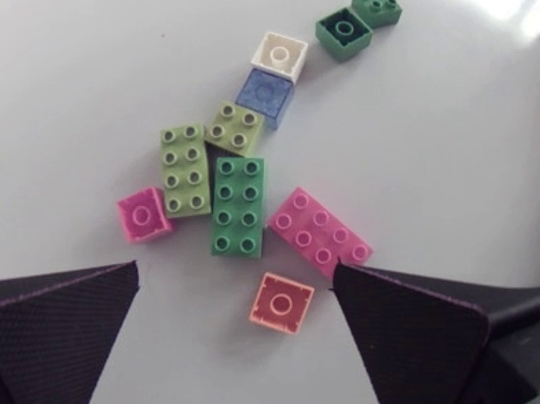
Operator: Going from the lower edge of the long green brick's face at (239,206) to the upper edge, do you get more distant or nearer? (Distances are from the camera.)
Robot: more distant
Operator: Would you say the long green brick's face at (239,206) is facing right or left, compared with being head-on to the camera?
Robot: left
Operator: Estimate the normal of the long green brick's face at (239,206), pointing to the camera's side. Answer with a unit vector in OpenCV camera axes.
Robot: x=-0.08, y=-0.16, z=-0.98
